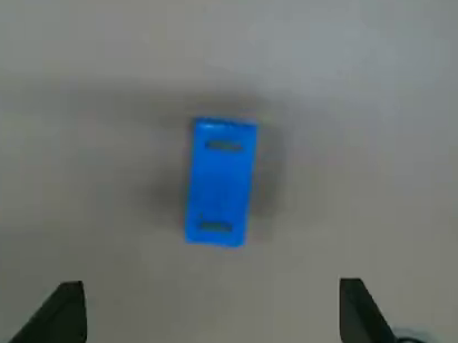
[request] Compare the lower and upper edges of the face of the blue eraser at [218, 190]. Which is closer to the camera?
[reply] upper
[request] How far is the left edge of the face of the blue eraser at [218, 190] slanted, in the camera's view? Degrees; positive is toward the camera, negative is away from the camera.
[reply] -3
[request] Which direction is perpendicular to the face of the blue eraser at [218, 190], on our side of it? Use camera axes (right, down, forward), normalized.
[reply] x=-0.03, y=0.24, z=-0.97
